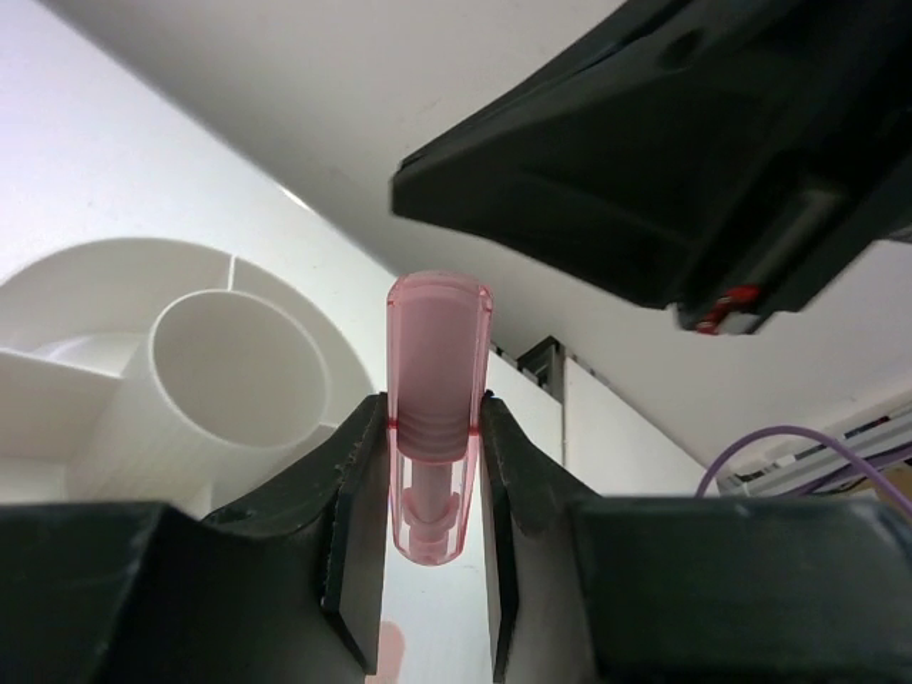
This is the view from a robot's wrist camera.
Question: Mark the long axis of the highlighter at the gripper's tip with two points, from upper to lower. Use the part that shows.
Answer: (442, 272) and (426, 566)

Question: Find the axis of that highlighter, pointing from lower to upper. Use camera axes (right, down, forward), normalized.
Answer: [0.06, -0.94, -0.33]

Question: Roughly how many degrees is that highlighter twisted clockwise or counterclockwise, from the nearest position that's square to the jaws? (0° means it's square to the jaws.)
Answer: 5 degrees CW

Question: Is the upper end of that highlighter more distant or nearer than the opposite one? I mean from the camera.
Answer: nearer

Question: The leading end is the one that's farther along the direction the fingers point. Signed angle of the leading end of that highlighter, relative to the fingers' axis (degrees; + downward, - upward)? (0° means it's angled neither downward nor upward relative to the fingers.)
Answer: -60

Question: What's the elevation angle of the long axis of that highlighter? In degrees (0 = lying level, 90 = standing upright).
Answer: 47 degrees

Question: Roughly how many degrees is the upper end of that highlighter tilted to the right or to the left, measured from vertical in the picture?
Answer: 3 degrees right

